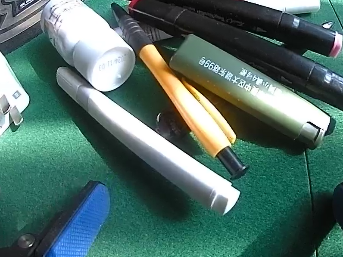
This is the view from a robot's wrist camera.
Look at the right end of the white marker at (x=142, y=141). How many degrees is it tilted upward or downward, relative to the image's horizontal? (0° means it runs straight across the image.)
37° down
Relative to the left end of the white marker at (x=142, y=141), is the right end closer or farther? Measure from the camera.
closer
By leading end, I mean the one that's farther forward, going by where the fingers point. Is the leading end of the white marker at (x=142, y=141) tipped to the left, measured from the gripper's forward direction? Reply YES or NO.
YES
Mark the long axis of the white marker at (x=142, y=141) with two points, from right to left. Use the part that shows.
(x=234, y=204) and (x=56, y=70)
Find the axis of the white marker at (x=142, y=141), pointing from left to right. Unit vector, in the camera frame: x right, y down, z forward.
(0.73, 0.47, -0.50)
